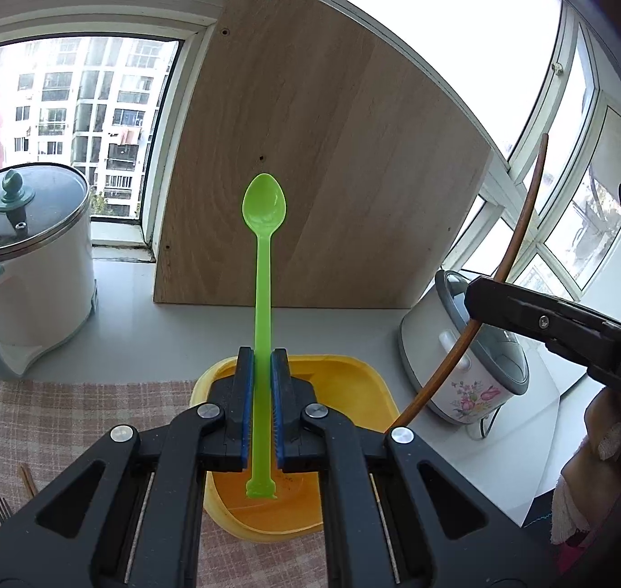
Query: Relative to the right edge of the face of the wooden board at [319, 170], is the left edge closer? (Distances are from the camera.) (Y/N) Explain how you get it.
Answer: Normal (right, down, forward): [0.44, 0.62, -0.65]
Result: Y
